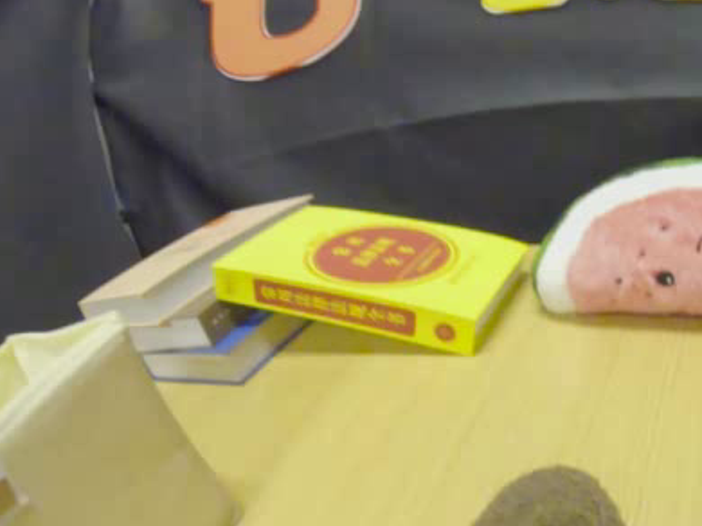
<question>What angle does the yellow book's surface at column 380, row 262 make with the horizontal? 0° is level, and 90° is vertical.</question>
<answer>19 degrees</answer>
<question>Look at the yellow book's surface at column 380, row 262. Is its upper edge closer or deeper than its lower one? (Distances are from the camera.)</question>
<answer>deeper</answer>
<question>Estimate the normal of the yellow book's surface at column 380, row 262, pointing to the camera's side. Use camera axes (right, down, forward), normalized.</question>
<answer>[-0.02, -0.89, -0.46]</answer>
